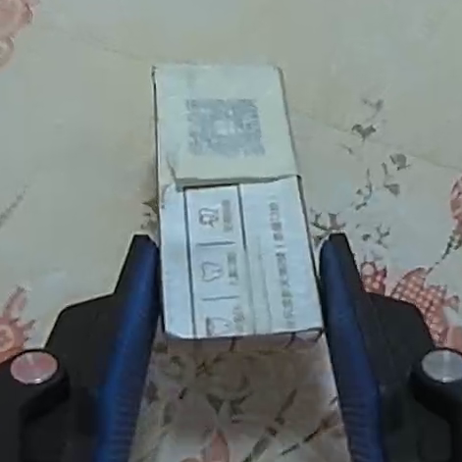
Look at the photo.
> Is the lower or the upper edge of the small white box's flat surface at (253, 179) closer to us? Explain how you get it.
Normal (right, down, forward): x=0.04, y=-0.42, z=-0.90
Result: Lower
